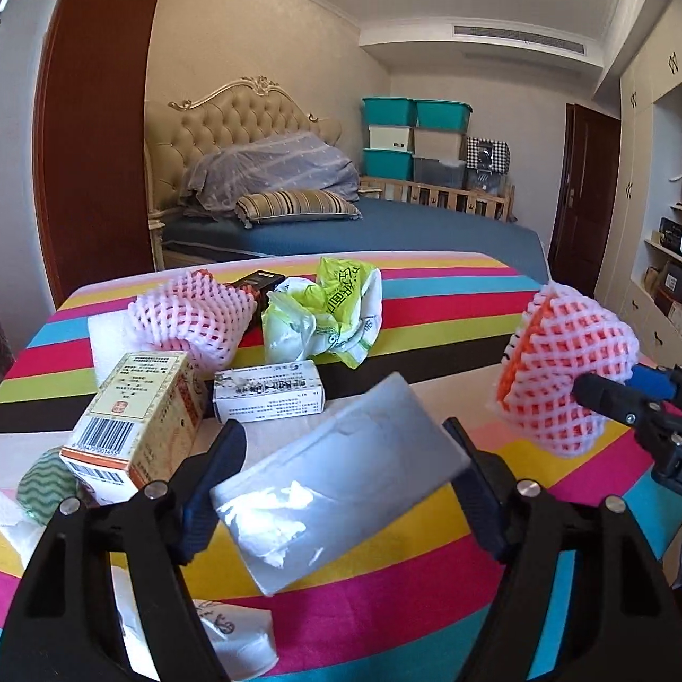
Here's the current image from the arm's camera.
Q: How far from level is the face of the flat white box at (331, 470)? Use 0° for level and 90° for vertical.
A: 34°
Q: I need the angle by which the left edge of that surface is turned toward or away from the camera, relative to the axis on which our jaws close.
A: 4° toward
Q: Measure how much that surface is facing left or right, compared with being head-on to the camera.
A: 3° right
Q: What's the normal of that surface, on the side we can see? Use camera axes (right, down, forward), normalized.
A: [0.07, -0.41, -0.91]
